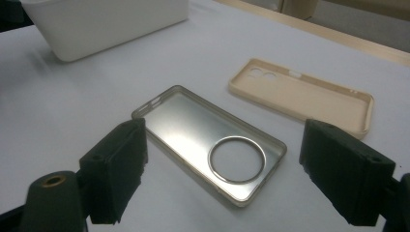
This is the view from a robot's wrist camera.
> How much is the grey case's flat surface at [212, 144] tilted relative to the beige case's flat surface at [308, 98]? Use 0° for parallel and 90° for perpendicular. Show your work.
Normal (right, down, forward): [-0.04, -0.69, -0.72]
Other normal: [-0.04, -0.70, -0.71]
Result: 1°
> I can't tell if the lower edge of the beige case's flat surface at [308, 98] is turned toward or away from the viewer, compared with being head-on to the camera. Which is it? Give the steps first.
Normal (right, down, forward): [-0.04, -0.70, -0.71]
Result: Toward the viewer
